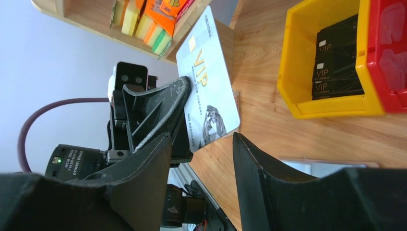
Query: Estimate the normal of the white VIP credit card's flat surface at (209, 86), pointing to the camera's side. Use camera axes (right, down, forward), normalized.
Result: [-0.83, -0.04, -0.56]
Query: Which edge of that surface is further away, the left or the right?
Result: The left edge.
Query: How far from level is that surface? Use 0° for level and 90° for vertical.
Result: 14 degrees.
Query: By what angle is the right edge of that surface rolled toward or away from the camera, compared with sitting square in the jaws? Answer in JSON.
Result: {"direction": "toward", "degrees": 56}
